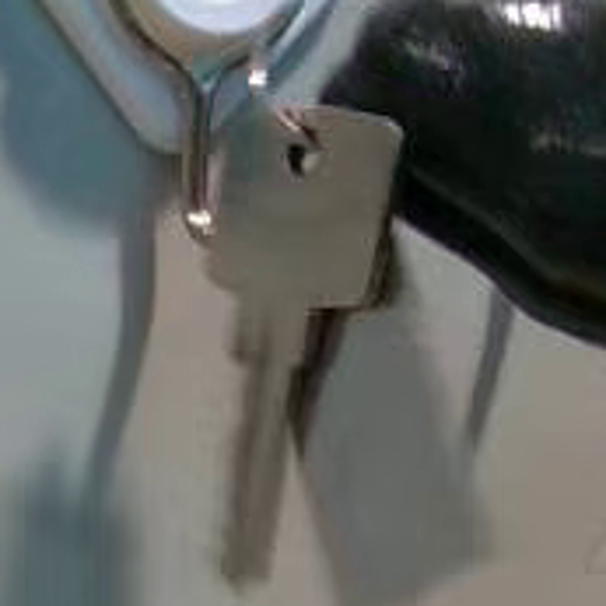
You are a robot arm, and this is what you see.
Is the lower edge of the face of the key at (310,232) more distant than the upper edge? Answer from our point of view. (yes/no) Yes
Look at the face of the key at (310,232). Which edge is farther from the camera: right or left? The left edge
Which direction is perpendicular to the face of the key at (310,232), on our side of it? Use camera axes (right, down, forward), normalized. (-0.77, 0.27, -0.58)
